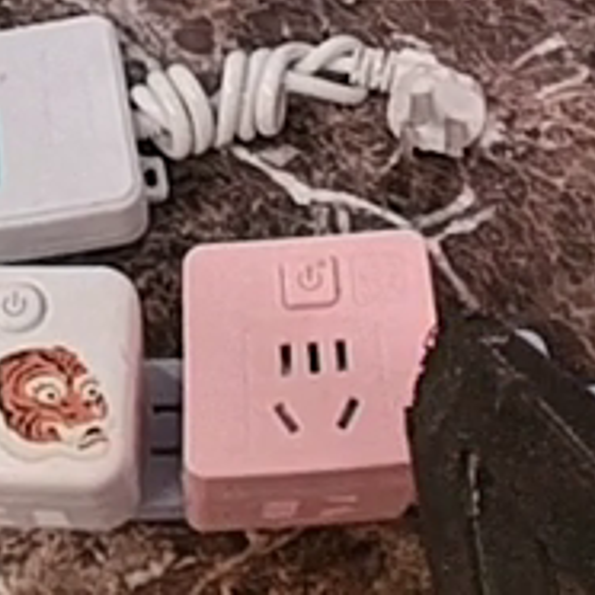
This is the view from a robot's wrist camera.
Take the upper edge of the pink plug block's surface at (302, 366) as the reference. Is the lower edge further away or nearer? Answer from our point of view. Nearer
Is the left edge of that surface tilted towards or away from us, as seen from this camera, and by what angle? 4 degrees towards
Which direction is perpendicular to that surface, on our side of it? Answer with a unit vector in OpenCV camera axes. (0.06, -0.41, -0.91)
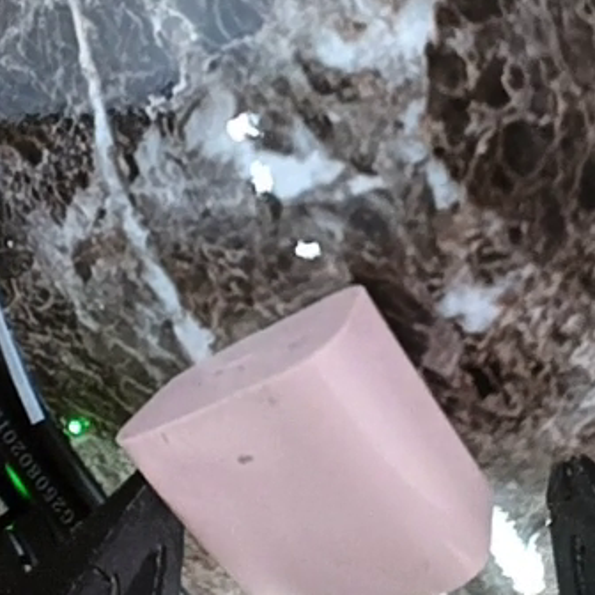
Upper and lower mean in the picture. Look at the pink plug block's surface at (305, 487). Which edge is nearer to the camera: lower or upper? Upper
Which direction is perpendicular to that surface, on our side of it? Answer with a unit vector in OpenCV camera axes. (-0.26, 0.36, -0.90)
